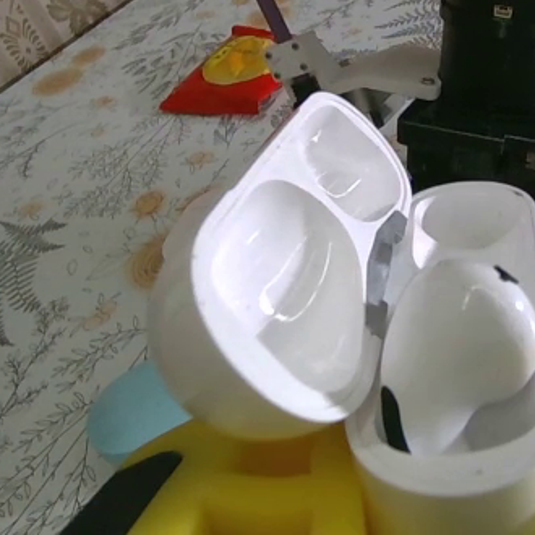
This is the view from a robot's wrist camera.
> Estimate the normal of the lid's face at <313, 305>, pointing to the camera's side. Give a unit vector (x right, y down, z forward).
x=0.47, y=-0.58, z=-0.66
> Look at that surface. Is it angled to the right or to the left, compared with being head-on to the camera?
To the right.
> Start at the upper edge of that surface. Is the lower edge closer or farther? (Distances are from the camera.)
Closer.
